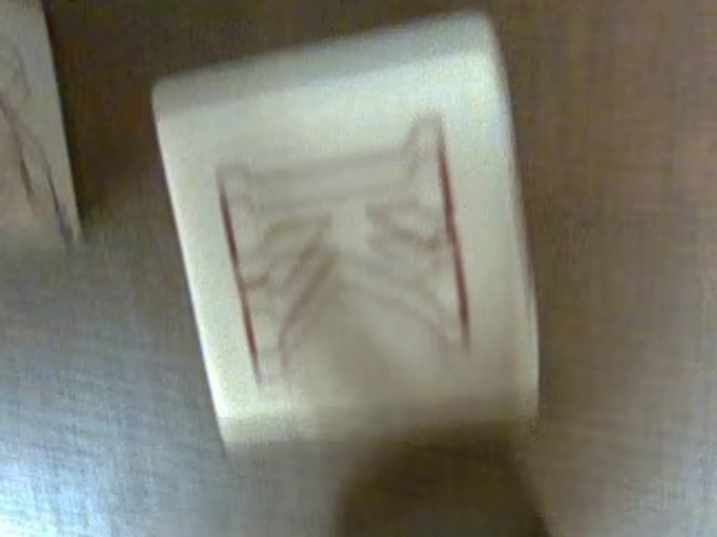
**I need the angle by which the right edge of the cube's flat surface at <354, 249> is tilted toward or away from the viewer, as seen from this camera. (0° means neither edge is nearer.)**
1° toward the viewer

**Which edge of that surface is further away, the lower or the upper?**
The lower edge

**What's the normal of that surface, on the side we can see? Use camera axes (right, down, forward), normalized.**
(-0.01, 0.21, -0.98)

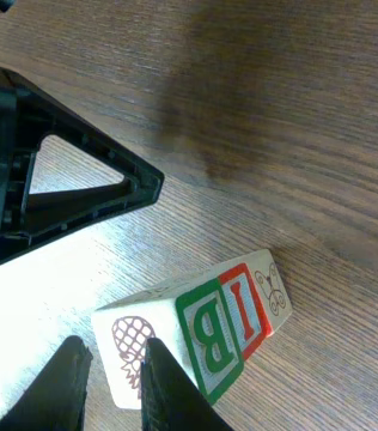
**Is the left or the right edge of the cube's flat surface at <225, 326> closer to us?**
The left edge

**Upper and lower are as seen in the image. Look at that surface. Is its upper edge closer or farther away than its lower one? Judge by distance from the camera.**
Farther away

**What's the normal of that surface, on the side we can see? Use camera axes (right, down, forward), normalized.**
(0.83, -0.33, -0.44)

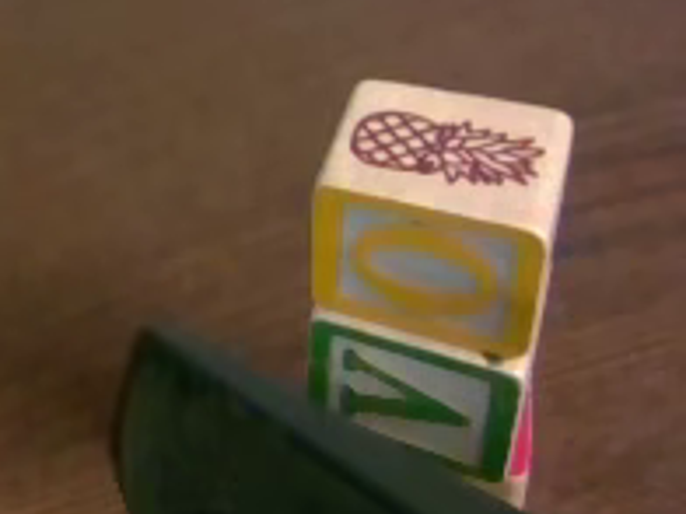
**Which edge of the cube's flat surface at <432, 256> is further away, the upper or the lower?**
The lower edge

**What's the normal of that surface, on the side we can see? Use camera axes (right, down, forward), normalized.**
(-0.20, 0.64, -0.74)

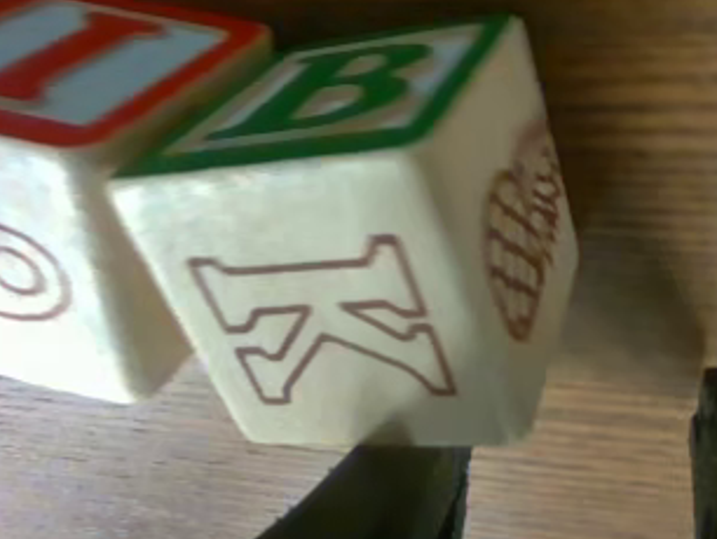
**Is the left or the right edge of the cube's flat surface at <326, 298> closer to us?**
The right edge

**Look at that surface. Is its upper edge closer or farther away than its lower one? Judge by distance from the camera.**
Closer

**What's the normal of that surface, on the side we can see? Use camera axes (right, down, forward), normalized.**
(-0.36, 0.59, -0.72)

